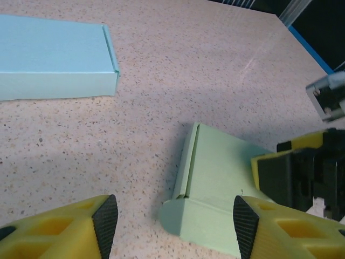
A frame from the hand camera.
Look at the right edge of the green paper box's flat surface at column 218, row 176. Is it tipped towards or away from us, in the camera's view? Away from us
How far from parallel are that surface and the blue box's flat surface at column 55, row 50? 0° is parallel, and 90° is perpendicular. 3 degrees
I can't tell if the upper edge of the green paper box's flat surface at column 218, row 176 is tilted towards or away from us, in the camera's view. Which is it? Away from us
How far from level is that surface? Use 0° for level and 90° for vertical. 2 degrees
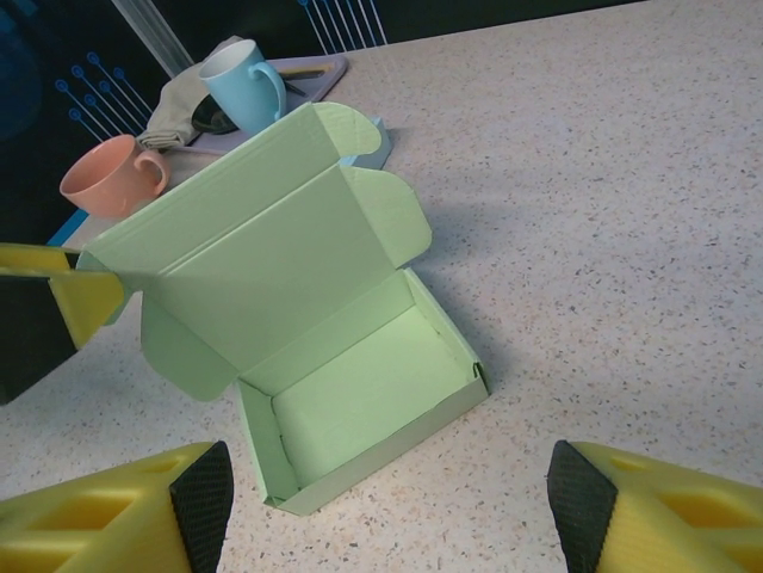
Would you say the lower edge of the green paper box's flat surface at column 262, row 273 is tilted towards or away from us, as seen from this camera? Away from us
